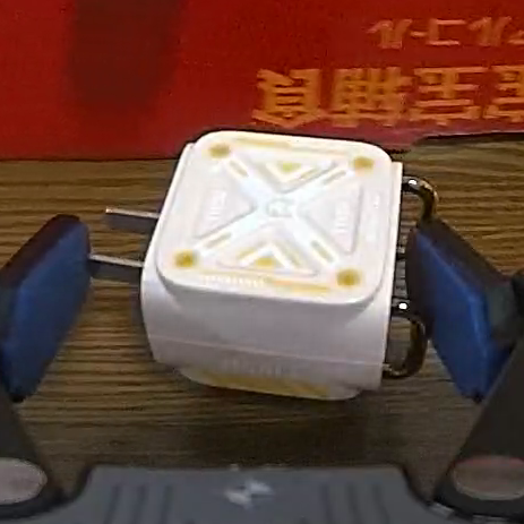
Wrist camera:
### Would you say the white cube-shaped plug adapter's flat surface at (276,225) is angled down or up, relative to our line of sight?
up

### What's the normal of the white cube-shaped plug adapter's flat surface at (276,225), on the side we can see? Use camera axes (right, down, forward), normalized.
(-0.04, -0.62, -0.78)

